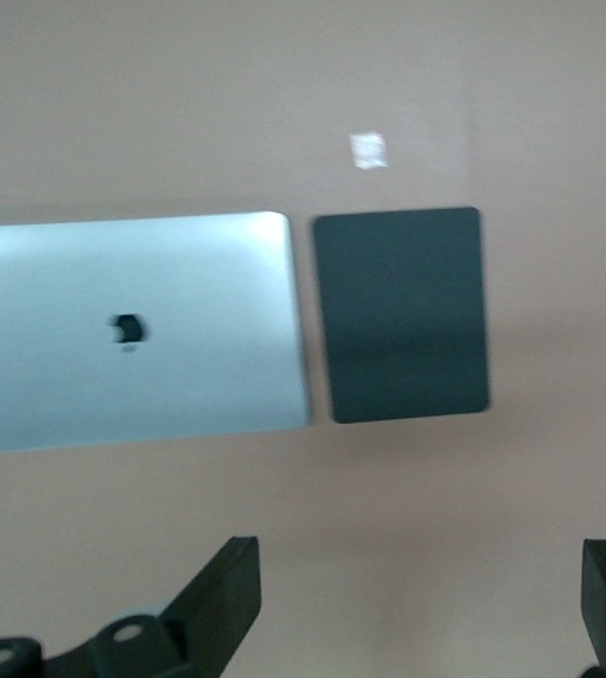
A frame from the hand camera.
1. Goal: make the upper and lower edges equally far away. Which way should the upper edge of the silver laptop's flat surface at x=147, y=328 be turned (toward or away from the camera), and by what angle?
Turn it 13° away from the camera.
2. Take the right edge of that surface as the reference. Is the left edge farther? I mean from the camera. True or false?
True.
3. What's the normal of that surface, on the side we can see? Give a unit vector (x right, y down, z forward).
(-0.18, 0.23, -0.96)
